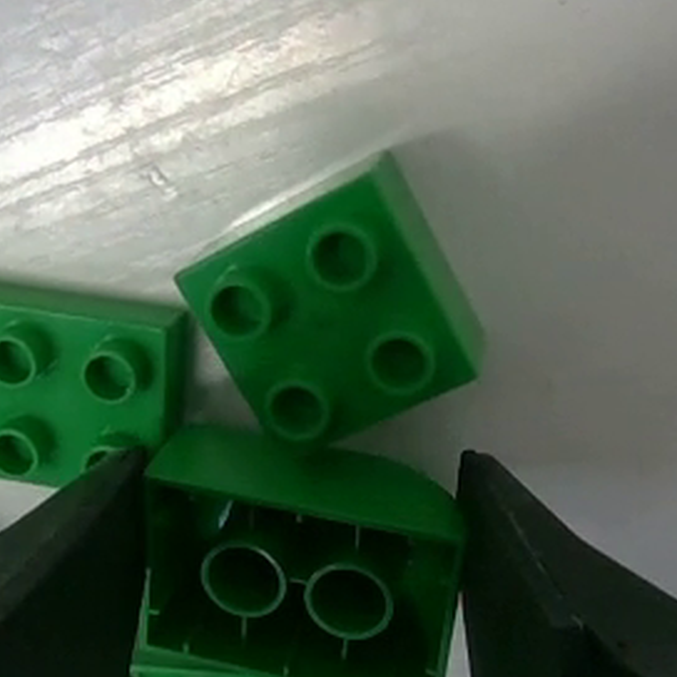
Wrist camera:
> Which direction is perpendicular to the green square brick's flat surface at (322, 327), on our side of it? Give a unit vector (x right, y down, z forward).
(-0.18, 0.30, -0.93)
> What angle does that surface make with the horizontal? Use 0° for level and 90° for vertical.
2°
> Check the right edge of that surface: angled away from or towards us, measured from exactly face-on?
towards us
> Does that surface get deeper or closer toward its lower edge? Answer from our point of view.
deeper
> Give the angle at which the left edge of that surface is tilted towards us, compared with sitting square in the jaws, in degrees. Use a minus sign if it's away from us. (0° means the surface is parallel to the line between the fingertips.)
-10
